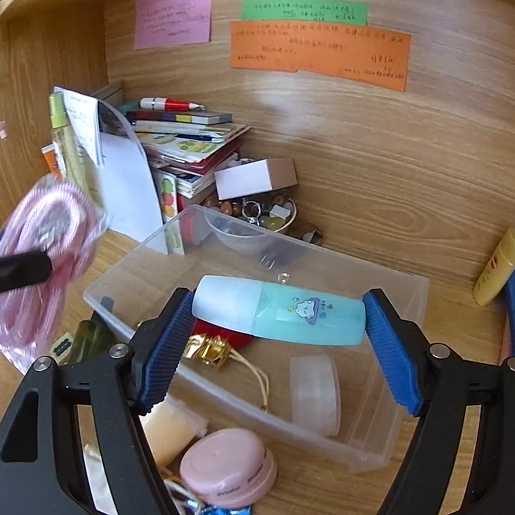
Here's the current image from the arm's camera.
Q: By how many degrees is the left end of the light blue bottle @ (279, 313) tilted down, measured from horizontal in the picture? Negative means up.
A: -10
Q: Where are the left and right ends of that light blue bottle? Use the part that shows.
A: (194, 294) and (365, 325)
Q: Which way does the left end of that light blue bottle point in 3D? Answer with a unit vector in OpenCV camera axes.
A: [-0.97, -0.18, 0.13]
